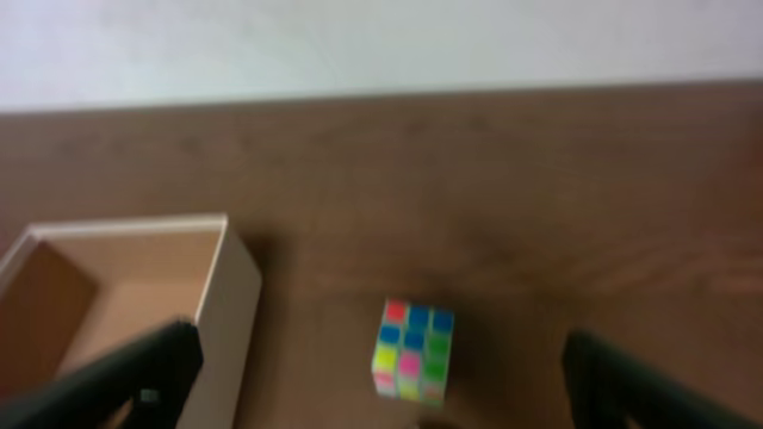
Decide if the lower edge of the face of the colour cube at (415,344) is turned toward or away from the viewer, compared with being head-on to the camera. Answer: toward
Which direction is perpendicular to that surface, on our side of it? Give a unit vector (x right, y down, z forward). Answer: [-0.07, -0.63, -0.78]
